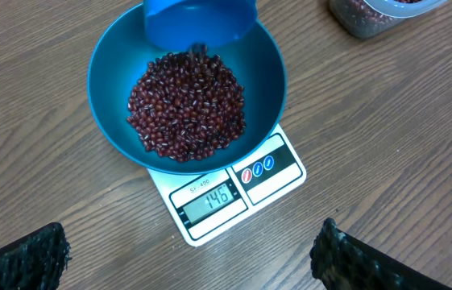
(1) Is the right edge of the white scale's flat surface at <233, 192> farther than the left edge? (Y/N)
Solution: Y
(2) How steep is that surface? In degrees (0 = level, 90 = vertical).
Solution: 6 degrees
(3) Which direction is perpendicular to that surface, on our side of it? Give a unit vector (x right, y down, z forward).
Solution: (0.19, -0.16, -0.97)
